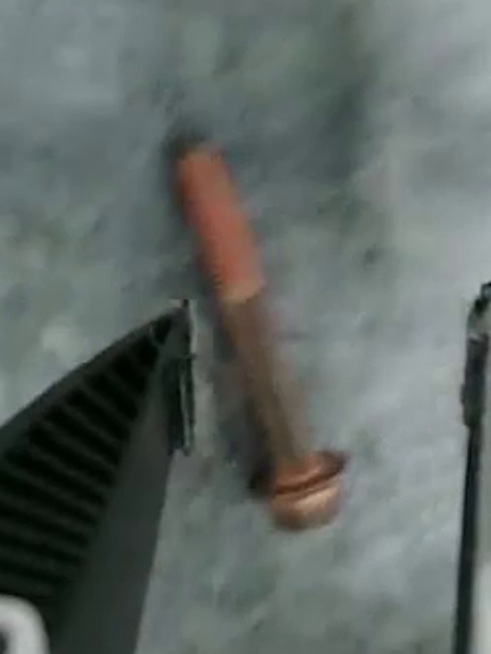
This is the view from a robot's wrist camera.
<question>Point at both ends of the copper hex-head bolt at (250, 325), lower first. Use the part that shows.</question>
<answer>(314, 527) and (189, 135)</answer>
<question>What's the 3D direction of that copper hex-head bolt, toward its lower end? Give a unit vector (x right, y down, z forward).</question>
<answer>[0.30, 0.93, 0.19]</answer>
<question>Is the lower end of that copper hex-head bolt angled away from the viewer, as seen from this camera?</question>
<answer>Yes</answer>
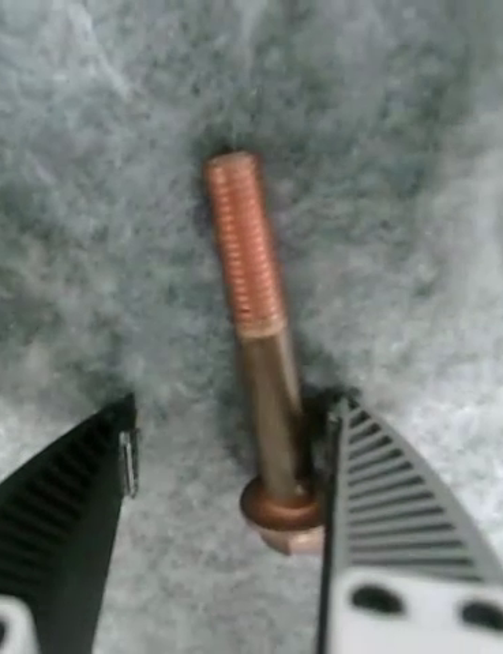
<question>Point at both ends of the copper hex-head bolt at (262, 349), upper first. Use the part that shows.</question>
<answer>(230, 153) and (297, 552)</answer>
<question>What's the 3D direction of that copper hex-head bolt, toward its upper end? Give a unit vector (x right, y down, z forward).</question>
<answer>[-0.16, -0.93, -0.34]</answer>
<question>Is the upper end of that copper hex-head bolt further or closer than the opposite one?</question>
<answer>Closer</answer>
